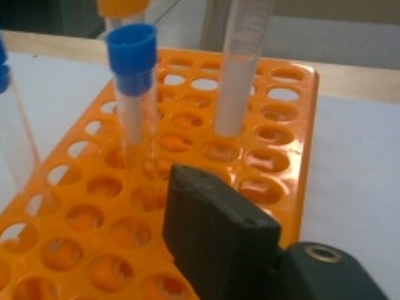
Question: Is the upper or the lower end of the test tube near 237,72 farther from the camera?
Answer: lower

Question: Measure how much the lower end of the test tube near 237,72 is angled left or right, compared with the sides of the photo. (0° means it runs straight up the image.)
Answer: left by 11°

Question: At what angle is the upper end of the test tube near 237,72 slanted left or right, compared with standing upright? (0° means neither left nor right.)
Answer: left by 2°

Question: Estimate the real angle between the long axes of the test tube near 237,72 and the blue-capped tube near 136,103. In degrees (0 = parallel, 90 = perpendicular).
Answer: 17°

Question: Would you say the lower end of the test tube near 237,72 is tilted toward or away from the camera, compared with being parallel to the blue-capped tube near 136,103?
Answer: toward

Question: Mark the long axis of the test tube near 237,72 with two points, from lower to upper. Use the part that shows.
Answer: 224,135 and 252,0

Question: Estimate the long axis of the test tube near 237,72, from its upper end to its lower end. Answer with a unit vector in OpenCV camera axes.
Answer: (-0.10, 0.81, 0.58)

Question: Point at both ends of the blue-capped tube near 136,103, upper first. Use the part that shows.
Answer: 131,24 and 140,175

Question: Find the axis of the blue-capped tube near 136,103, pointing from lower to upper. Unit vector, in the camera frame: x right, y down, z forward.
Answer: (0.08, -0.60, -0.79)

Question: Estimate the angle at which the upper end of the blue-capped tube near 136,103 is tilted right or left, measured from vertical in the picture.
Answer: left by 4°

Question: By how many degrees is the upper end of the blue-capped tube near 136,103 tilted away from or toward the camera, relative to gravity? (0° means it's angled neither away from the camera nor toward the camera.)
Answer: toward by 14°

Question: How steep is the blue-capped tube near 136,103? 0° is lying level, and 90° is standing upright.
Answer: 75°

